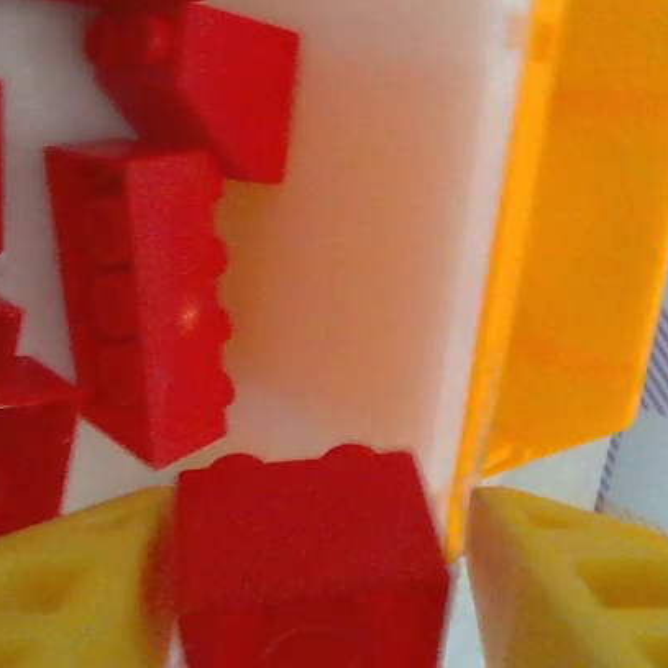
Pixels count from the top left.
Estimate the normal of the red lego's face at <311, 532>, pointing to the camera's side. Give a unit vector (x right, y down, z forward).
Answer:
x=0.03, y=-0.85, z=-0.52
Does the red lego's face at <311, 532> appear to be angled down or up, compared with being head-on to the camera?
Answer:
up
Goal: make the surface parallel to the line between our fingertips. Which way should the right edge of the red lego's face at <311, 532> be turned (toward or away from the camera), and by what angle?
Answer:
turn it 2° toward the camera
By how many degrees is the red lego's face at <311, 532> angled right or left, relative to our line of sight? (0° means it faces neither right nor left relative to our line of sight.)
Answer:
1° right
